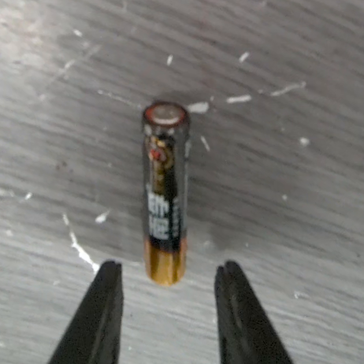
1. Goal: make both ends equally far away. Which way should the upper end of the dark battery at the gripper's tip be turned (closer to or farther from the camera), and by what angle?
turn it farther from the camera by 41 degrees
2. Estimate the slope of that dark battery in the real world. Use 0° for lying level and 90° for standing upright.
2 degrees
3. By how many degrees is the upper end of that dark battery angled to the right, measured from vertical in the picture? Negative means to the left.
0
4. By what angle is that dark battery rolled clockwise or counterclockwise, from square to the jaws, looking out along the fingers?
0 degrees
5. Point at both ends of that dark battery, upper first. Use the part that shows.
(165, 101) and (166, 285)
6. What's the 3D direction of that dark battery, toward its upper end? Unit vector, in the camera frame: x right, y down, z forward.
[0.01, -0.78, -0.63]
